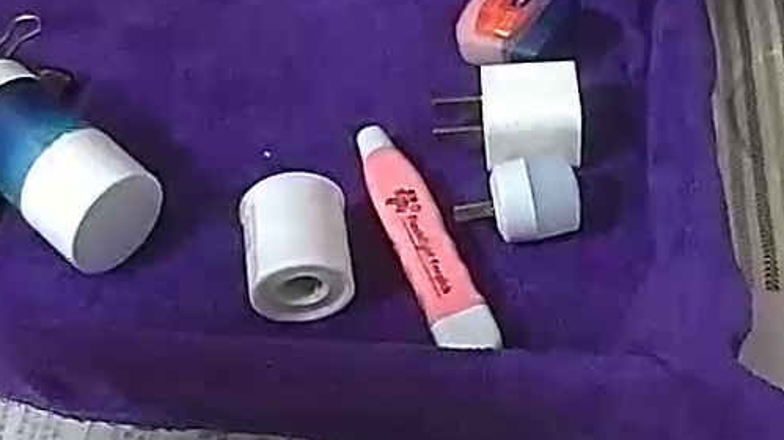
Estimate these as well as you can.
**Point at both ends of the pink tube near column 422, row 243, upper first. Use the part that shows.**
column 367, row 127 and column 479, row 358

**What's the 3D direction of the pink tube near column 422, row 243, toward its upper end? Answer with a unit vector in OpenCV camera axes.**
x=-0.34, y=-0.72, z=0.61

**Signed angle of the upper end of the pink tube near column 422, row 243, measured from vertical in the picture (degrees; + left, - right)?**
26

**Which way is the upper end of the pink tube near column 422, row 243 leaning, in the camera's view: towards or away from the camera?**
away

